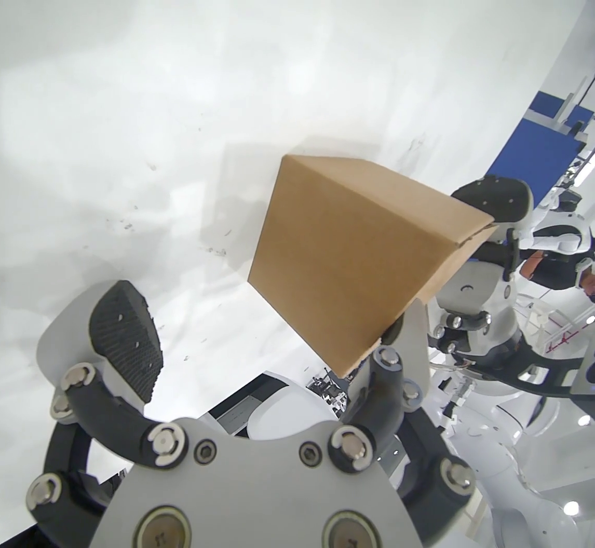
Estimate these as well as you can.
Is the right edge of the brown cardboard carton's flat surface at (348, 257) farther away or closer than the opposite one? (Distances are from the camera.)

closer

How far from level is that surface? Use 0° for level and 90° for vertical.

87°

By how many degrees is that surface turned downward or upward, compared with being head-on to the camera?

downward by 16°

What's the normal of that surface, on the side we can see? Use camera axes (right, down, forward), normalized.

(-0.61, 0.29, -0.74)

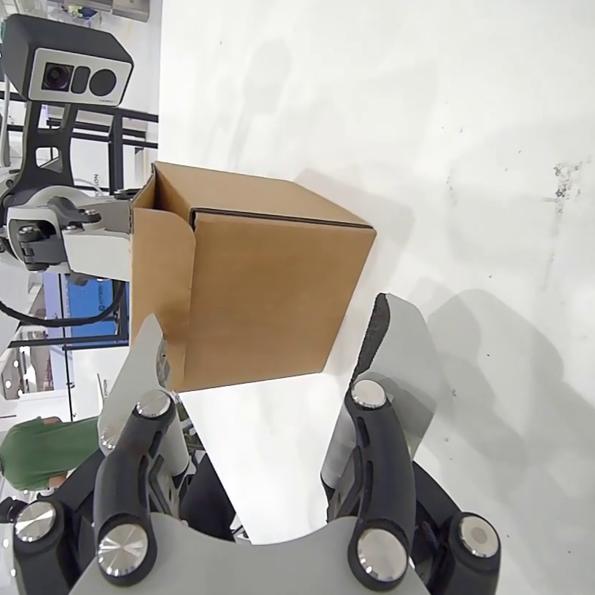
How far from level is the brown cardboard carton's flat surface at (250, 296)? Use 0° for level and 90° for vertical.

89°

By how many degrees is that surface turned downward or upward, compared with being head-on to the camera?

downward by 35°

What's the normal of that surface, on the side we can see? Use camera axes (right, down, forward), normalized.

(0.43, 0.55, -0.72)

